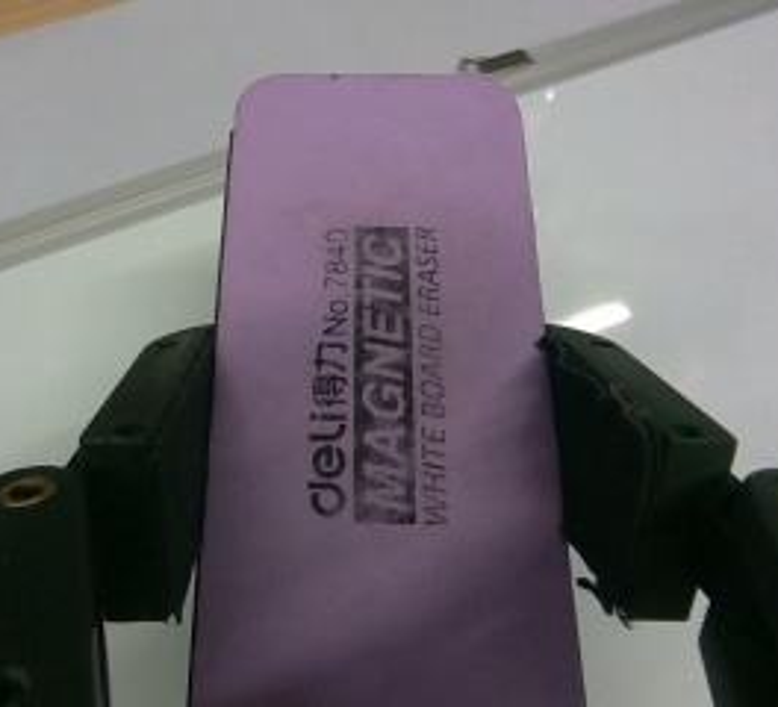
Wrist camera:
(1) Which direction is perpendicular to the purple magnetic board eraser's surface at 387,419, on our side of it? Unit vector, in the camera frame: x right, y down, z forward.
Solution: (0.09, -0.33, -0.94)
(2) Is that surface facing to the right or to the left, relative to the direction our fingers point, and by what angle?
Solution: left by 1°
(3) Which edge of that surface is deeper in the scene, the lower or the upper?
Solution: upper
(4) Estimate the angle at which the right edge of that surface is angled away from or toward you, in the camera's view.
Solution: away by 5°
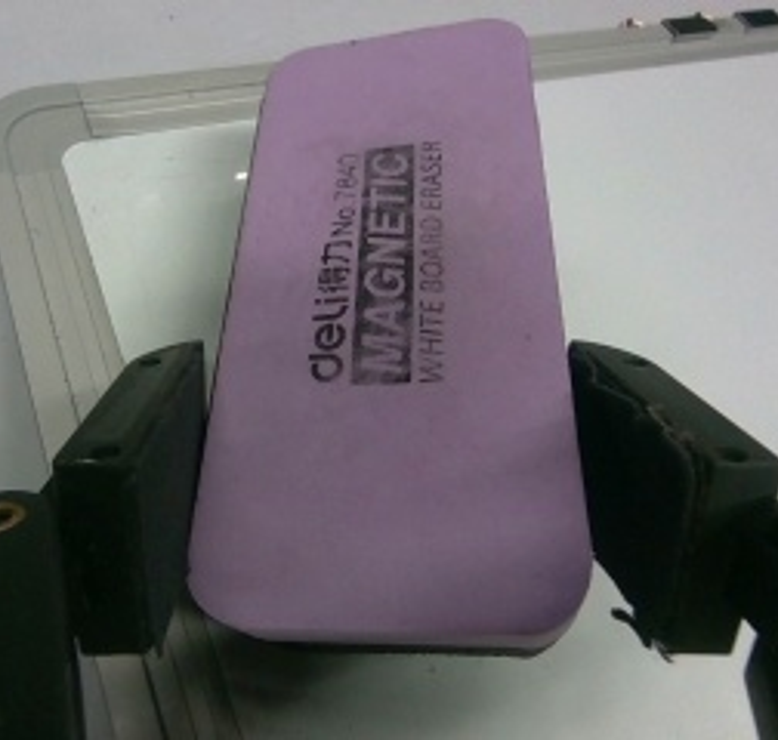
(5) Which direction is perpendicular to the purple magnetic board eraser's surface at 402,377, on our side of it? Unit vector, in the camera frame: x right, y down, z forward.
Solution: (0.01, -0.41, -0.91)
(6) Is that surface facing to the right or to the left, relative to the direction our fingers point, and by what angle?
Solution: left by 6°
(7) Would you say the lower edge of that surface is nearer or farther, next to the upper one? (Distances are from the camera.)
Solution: nearer
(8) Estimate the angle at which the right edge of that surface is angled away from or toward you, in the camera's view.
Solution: away by 2°
